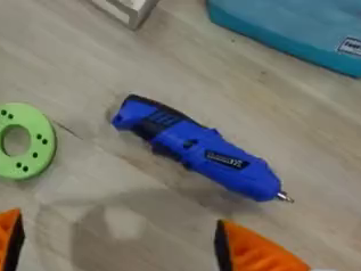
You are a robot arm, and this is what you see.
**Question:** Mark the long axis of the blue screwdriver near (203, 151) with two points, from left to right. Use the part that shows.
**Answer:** (121, 103) and (292, 202)

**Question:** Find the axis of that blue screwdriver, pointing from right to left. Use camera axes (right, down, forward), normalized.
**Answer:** (-0.86, -0.51, -0.04)

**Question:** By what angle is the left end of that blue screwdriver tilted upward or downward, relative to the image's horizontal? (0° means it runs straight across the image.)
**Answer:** 30 degrees up

